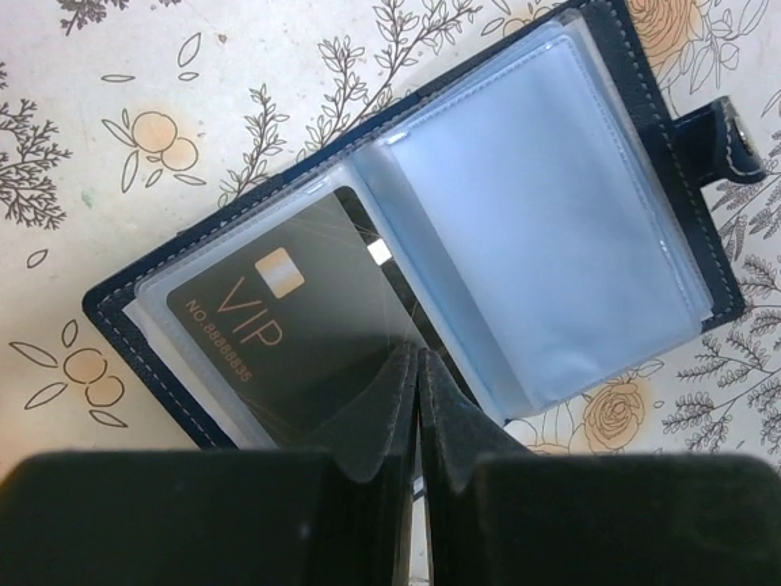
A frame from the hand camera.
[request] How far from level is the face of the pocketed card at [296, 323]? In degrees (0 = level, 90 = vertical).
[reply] 2°.
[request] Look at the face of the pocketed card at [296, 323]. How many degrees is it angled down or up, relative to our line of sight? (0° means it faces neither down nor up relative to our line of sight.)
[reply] 12° down.
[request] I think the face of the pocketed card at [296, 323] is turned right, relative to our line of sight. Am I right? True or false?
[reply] True.
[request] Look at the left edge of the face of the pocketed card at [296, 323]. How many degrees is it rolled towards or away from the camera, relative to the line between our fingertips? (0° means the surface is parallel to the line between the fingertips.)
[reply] 21° towards.
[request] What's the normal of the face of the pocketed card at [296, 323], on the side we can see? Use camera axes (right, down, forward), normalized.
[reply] [0.31, 0.15, -0.94]
